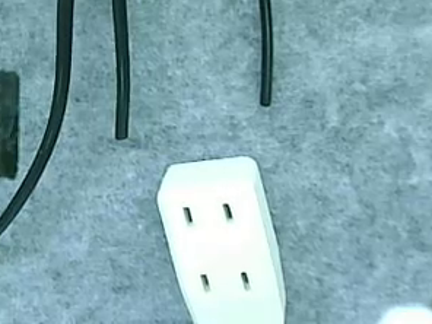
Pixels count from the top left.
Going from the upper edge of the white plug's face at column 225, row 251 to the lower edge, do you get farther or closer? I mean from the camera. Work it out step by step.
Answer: Normal (right, down, forward): [-0.07, 0.39, -0.92]
Result: farther
